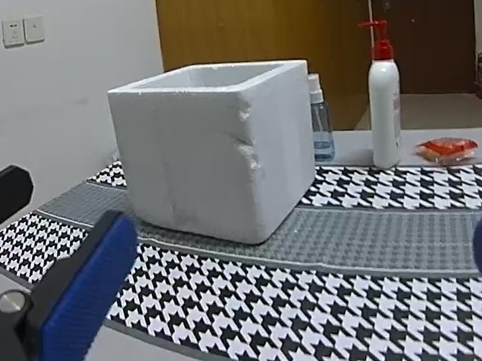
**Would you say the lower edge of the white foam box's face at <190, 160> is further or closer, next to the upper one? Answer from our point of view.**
further

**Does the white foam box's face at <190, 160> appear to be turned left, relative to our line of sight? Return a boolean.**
true

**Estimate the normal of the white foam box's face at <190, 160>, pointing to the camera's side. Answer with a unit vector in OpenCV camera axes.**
[-0.46, 0.41, -0.79]

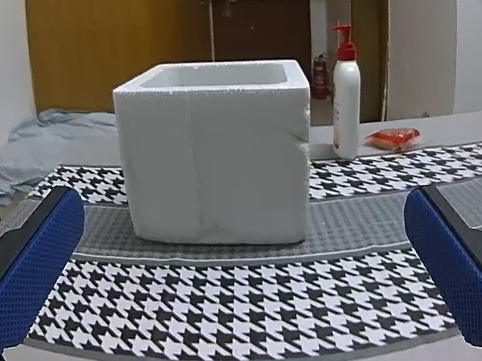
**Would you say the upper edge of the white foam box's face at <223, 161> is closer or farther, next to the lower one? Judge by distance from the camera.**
closer

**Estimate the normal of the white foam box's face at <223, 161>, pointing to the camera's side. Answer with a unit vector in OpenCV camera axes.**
[-0.05, 0.43, -0.90]

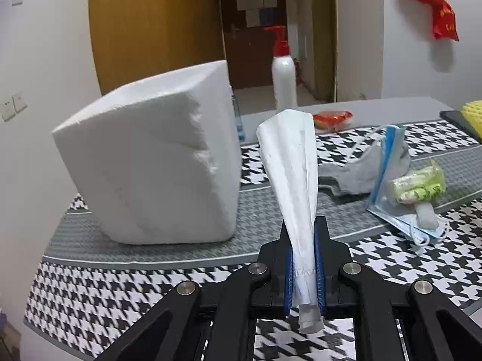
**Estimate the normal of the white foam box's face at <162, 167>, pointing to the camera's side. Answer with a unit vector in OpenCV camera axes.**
[-0.04, 0.59, -0.80]

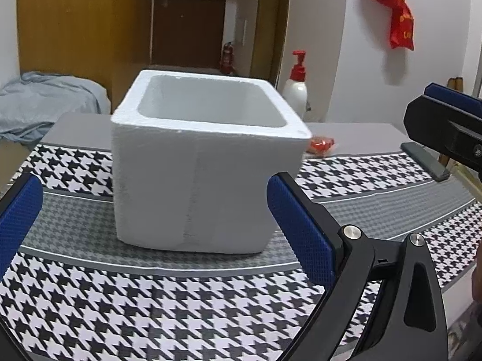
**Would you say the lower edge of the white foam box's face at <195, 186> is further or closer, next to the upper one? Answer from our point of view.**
further

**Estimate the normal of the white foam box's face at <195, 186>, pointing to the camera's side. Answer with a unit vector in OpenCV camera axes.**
[0.17, 0.62, -0.77]

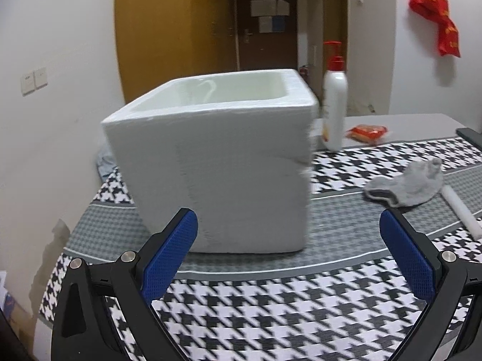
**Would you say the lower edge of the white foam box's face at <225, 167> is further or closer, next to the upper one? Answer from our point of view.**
further

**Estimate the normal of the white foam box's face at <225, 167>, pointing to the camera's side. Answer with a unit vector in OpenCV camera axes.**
[-0.09, 0.60, -0.80]

